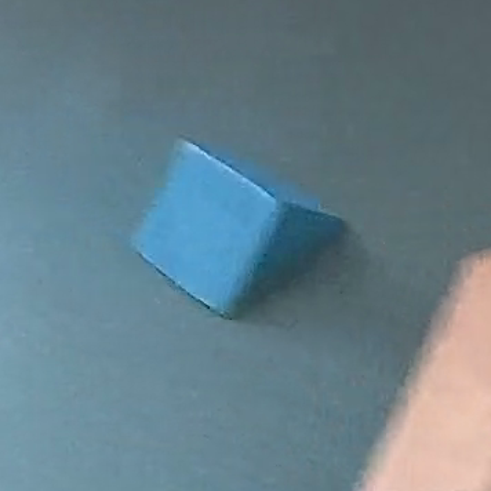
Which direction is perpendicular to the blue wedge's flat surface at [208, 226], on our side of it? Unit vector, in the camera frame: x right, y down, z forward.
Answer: x=-0.54, y=-0.07, z=-0.84
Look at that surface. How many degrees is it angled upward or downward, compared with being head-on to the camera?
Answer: Upward by 6 deg
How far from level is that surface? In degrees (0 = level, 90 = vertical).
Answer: 45 deg
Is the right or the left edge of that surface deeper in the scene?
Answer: The left edge
